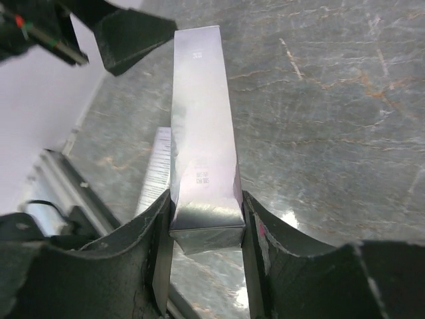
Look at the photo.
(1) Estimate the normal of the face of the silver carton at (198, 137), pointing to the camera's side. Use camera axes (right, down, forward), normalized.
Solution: x=-0.10, y=-0.55, z=-0.83
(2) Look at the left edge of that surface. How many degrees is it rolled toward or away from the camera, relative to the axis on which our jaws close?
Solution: 6 degrees away from the camera
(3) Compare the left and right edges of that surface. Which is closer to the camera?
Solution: the right edge
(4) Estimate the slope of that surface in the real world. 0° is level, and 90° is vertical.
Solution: 31 degrees
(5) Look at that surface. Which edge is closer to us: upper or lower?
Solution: the lower edge
